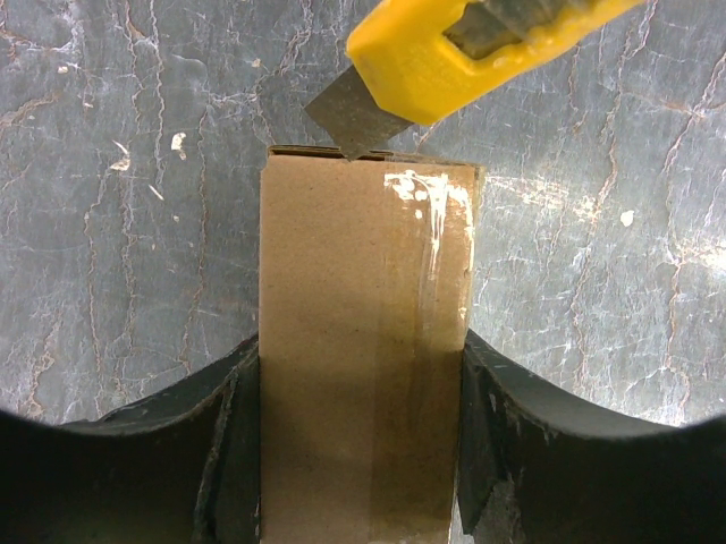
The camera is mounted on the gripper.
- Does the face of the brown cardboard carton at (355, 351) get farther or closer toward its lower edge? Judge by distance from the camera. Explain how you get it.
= Normal (right, down, forward): x=0.04, y=0.11, z=-0.99
Result: farther
